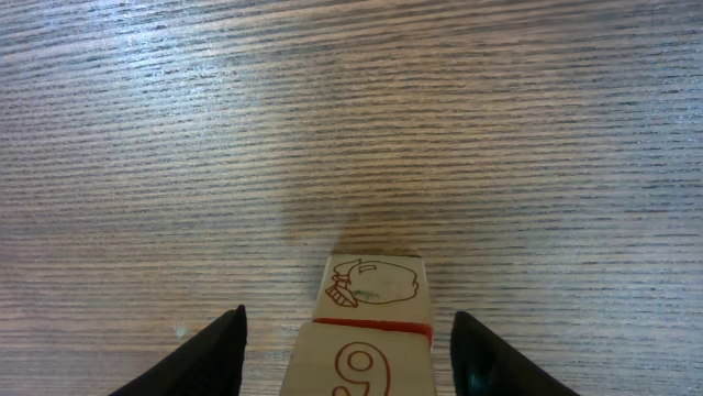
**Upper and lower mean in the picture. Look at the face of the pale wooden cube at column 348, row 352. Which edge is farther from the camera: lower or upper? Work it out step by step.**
Normal (right, down, forward): [-0.02, -0.91, -0.41]
Result: the upper edge

